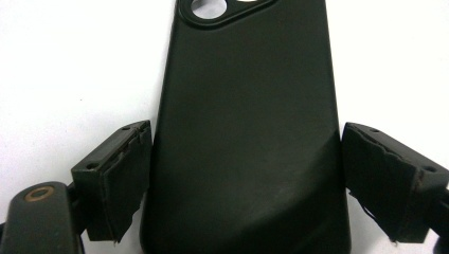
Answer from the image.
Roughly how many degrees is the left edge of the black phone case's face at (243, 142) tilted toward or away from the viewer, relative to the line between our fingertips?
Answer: 2 degrees away
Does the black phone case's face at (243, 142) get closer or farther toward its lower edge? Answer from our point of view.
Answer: Closer
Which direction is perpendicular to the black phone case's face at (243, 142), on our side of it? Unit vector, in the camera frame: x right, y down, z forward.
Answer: x=-0.04, y=-0.23, z=-0.97
